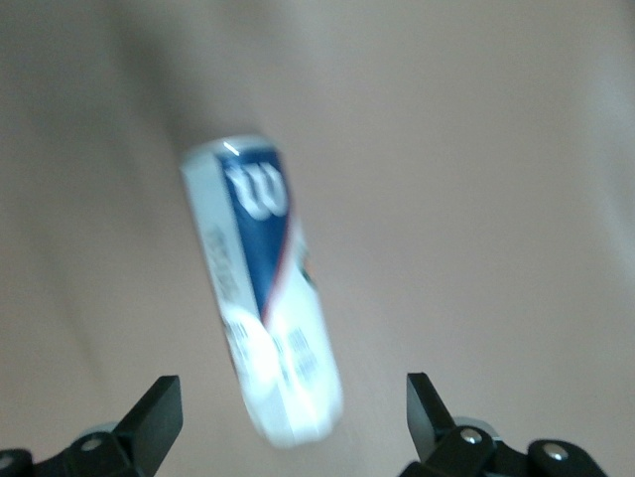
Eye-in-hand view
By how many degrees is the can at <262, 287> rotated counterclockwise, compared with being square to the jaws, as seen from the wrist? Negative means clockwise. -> 13
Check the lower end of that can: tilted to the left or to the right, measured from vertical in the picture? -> Right
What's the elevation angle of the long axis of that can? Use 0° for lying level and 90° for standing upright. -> 1 degree
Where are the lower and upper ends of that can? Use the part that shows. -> <304, 444> and <223, 138>
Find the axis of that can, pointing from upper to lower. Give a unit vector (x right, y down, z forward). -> (0.24, 0.97, 0.07)
